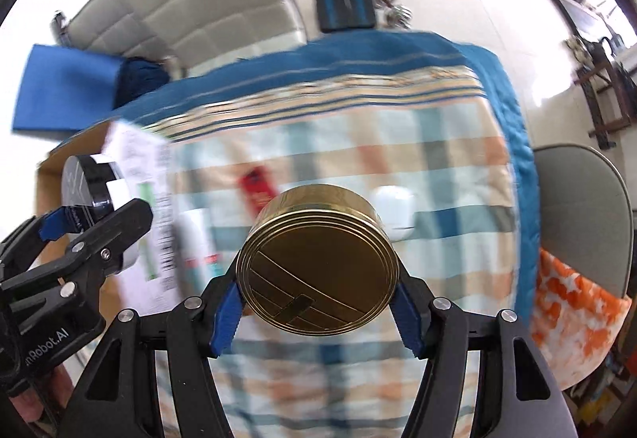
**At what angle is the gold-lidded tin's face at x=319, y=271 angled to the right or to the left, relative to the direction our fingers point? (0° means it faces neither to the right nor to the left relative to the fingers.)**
0°.

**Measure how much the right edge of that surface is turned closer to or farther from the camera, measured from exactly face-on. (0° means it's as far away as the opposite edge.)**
0°.

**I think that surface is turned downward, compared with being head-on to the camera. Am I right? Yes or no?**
Yes.

